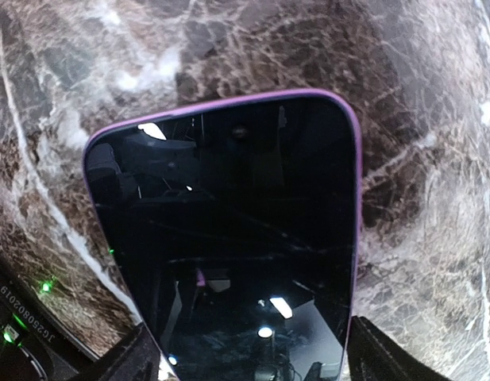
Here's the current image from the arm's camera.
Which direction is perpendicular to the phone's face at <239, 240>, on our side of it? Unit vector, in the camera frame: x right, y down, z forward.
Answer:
x=0.02, y=0.31, z=-0.95
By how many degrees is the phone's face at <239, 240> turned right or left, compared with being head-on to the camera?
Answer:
0 deg
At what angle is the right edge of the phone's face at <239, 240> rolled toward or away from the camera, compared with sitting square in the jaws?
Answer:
2 deg away
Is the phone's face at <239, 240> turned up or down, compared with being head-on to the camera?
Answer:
Down
